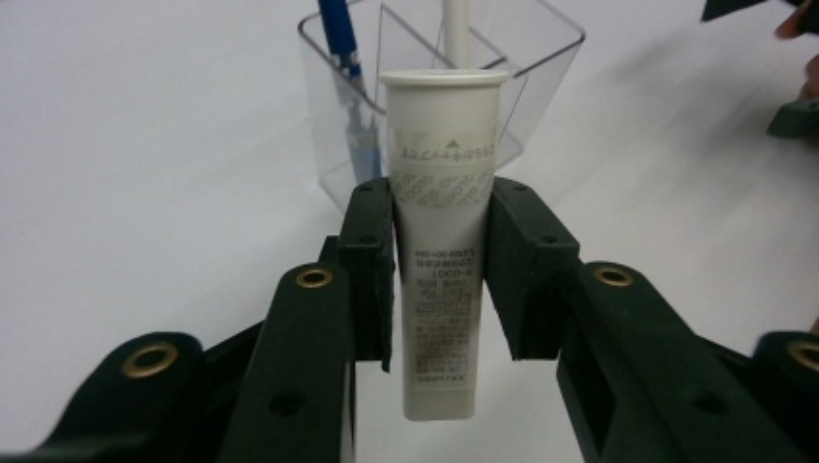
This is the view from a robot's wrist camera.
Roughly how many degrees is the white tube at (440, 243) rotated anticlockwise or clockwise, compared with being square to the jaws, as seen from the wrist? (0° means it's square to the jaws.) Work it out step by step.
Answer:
Ends: lower (442, 420); upper (438, 70)
Axis, upper to lower (right, down, forward): x=0.04, y=0.94, z=0.34
Fingers: x=0.00, y=-0.30, z=0.95
Result: Anticlockwise by 2 degrees.
